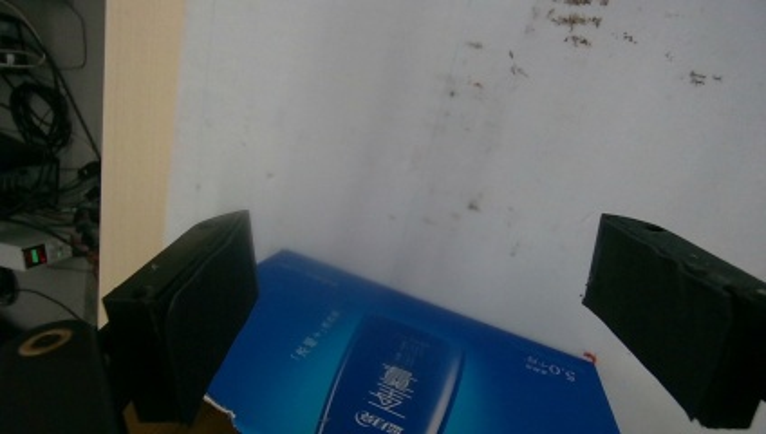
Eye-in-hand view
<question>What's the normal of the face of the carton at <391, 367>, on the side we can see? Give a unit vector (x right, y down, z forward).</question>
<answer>[0.24, -0.92, -0.32]</answer>
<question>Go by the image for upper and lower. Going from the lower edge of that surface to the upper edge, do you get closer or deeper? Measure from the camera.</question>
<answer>Deeper.</answer>
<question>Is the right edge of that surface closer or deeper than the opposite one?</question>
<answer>Deeper.</answer>
